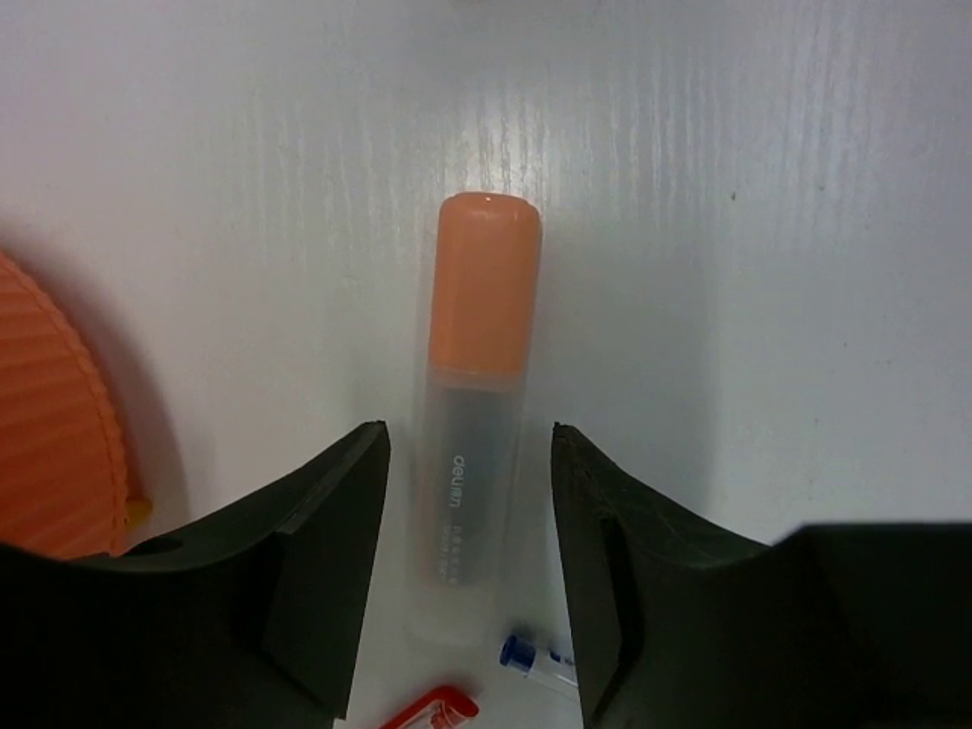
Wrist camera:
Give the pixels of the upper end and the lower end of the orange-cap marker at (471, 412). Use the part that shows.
(491, 193) and (450, 643)
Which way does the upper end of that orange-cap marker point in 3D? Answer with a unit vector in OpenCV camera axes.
x=0.09, y=-0.95, z=-0.30
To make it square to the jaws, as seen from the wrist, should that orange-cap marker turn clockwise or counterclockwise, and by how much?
turn it CCW by 7 deg
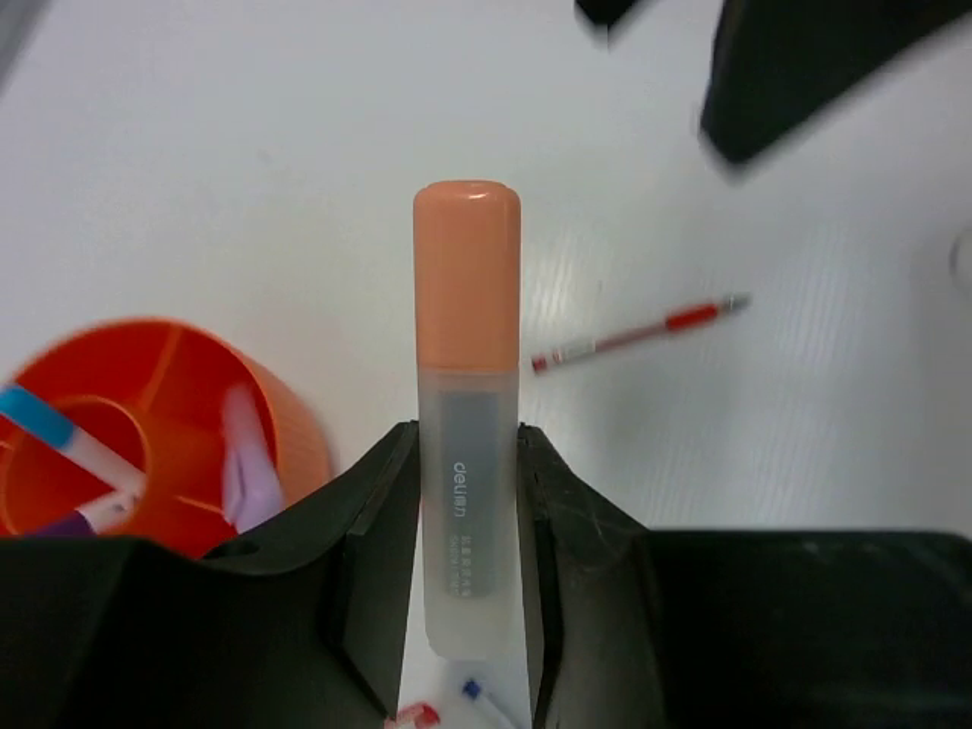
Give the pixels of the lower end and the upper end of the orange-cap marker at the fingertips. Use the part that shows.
(471, 658) and (461, 181)
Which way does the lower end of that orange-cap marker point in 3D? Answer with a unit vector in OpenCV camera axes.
x=0.01, y=0.98, z=0.18
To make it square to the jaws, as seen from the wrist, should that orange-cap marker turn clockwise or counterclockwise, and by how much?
0 deg
